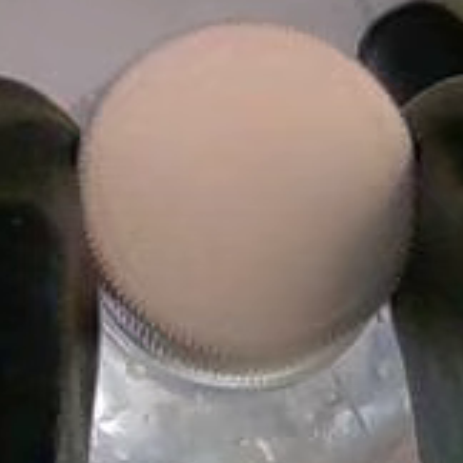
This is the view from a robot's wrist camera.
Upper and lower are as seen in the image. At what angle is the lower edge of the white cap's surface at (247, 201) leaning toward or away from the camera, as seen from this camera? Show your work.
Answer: Normal (right, down, forward): [0.03, -0.15, -0.99]
Result: 10° toward
